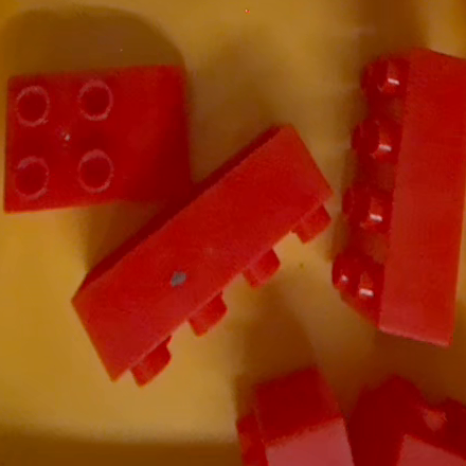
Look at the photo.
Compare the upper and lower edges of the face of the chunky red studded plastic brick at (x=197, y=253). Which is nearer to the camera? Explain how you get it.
Normal (right, down, forward): x=0.08, y=0.13, z=-0.99
Result: upper
